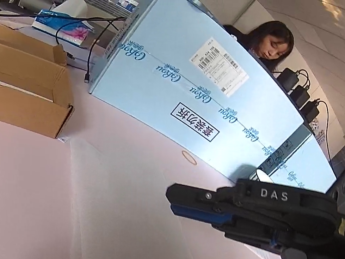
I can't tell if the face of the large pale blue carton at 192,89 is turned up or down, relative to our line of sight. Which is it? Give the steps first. Normal (right, down, forward): [0.21, 0.47, -0.86]
Result: down
